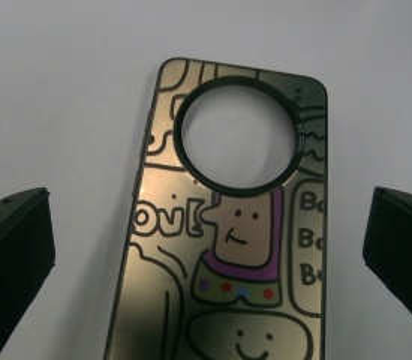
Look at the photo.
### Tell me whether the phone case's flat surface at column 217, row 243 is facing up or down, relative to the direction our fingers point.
Up.

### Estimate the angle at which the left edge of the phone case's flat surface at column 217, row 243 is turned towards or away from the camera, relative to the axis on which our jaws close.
Towards by 1 degree.

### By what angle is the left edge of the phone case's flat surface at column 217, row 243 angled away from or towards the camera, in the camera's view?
Towards by 8 degrees.

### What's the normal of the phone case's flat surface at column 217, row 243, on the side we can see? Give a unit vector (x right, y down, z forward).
x=0.11, y=-0.28, z=-0.95

